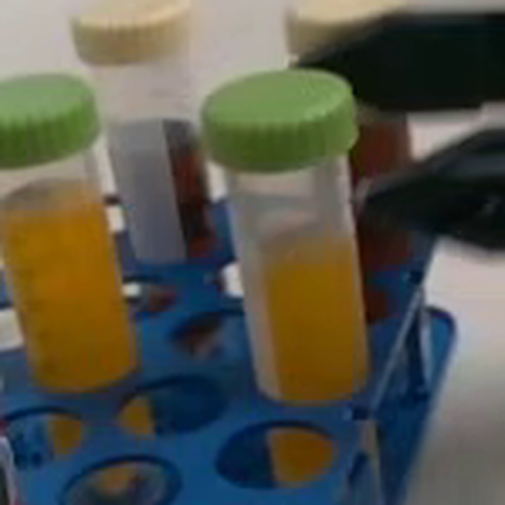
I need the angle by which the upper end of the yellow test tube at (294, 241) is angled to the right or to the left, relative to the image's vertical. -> 9° to the left
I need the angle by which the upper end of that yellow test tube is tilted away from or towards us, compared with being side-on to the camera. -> 30° towards us
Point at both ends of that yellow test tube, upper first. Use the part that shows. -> (269, 73) and (318, 404)
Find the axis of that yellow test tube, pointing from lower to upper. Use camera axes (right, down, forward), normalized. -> [-0.14, -0.86, -0.49]
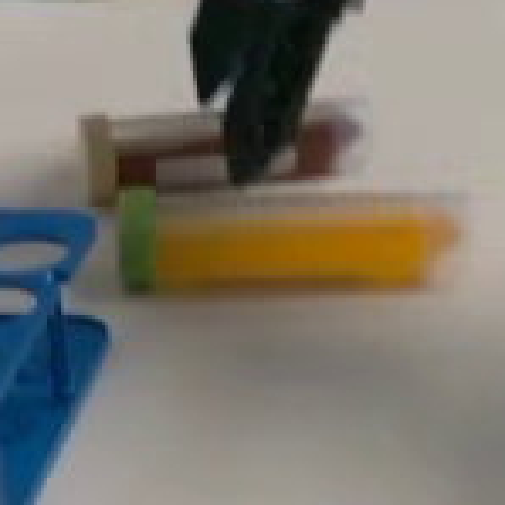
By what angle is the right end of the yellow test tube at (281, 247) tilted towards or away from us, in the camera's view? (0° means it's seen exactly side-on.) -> 4° away from us
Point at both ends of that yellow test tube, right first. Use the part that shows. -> (455, 245) and (117, 249)
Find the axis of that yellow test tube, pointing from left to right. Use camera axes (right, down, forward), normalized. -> [1.00, 0.00, 0.05]
